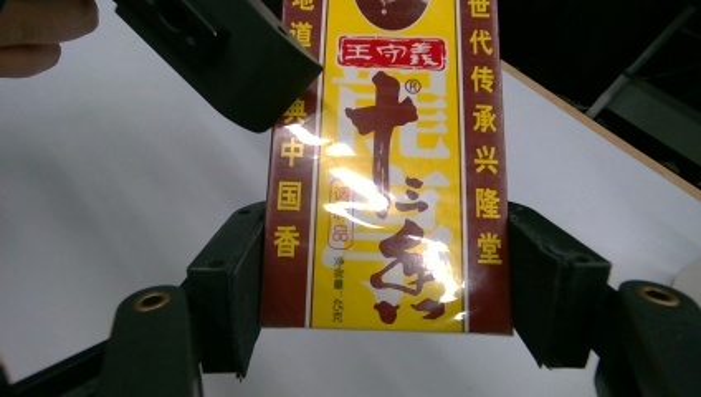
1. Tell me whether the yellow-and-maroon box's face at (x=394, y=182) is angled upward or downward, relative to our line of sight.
Up
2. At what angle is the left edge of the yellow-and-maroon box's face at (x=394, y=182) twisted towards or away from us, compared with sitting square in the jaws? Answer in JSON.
{"direction": "away", "degrees": 1}
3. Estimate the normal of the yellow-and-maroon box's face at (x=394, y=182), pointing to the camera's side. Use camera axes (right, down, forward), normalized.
(-0.01, -0.23, -0.97)
